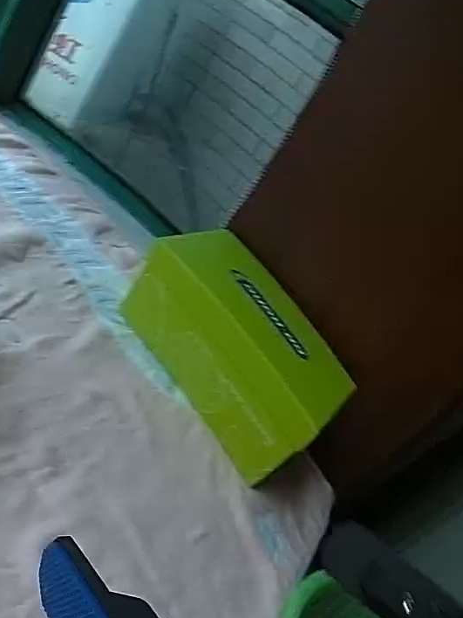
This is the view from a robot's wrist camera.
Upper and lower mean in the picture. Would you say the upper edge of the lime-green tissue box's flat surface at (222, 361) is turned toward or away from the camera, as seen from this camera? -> Toward the camera.
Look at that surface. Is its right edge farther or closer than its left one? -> Closer.
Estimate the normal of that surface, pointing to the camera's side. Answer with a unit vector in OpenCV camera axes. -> [-0.44, 0.15, -0.89]
